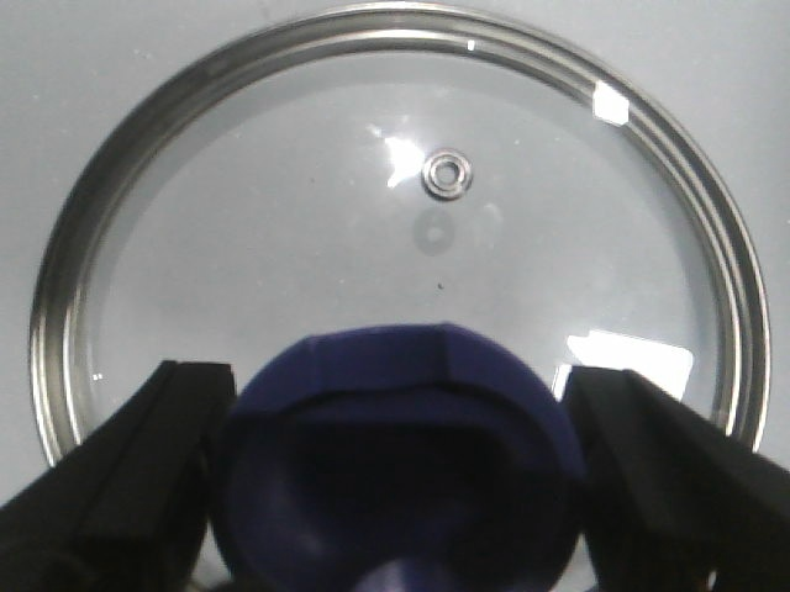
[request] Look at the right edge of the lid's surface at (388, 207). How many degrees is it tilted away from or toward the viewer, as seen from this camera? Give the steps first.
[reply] Normal (right, down, forward): [-0.01, 0.23, -0.97]
Result: Toward the viewer by 1 deg.
